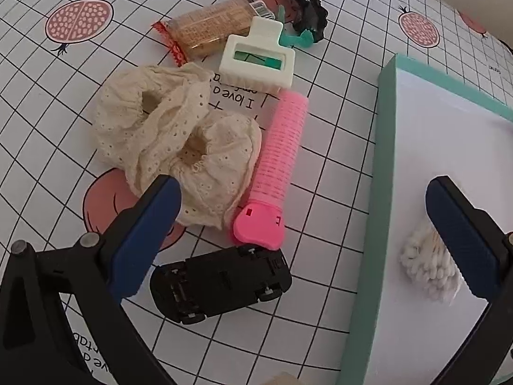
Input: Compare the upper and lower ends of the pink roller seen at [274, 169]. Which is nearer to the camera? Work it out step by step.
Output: Ends: upper [295, 91]; lower [253, 246]
Axis, lower to upper (right, down, forward): x=0.26, y=-0.91, z=0.32
Result: Lower
